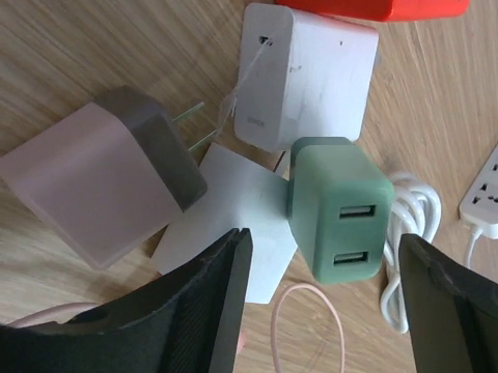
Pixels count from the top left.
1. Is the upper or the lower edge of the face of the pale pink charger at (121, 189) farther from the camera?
lower
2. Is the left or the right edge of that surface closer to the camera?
left
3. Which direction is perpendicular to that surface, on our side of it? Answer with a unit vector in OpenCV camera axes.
(0.58, 0.37, -0.73)
